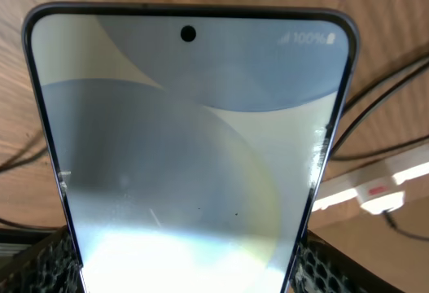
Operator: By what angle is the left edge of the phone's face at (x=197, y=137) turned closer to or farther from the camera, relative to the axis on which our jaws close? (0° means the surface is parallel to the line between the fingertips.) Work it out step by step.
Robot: Normal (right, down, forward): (0.03, 0.43, -0.90)
Line between the fingertips: (1.00, 0.01, 0.09)
Result: Farther by 3 degrees.
